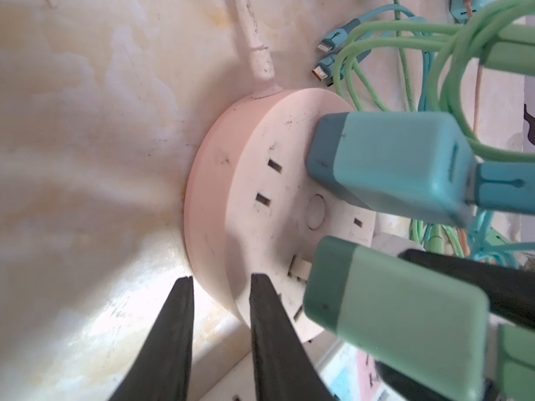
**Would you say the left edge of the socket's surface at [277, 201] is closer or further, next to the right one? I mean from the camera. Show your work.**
Normal (right, down, forward): x=0.69, y=0.21, z=-0.70
Result: Closer.

